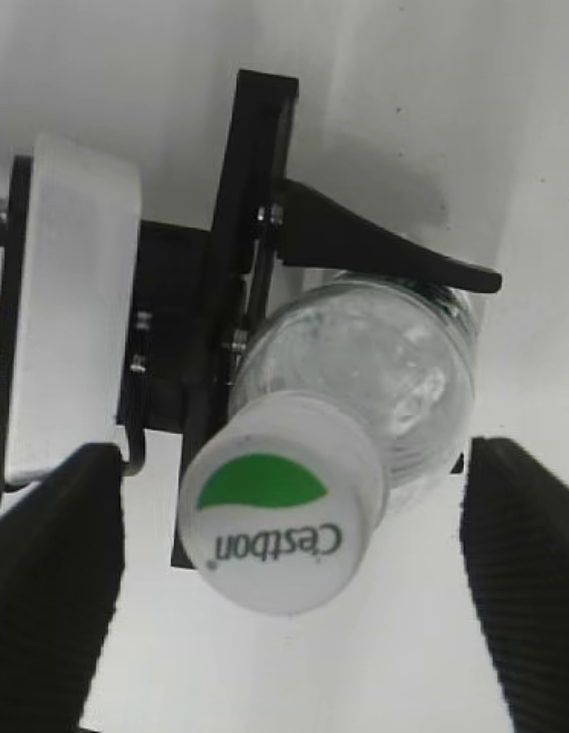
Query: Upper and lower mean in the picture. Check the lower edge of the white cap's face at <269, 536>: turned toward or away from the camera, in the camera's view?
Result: away
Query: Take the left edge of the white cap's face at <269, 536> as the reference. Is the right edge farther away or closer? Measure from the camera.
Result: closer
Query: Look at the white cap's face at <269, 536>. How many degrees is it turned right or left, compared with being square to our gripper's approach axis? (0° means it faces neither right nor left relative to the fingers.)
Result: 14 degrees left
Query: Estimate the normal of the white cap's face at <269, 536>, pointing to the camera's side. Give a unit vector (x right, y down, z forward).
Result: (-0.24, 0.22, -0.95)
